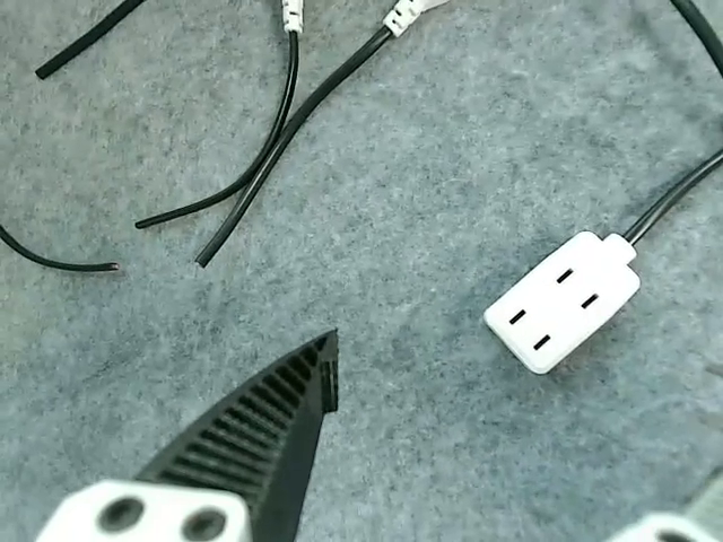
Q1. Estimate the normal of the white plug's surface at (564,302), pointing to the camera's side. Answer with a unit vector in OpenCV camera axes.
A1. [-0.20, -0.10, -0.97]

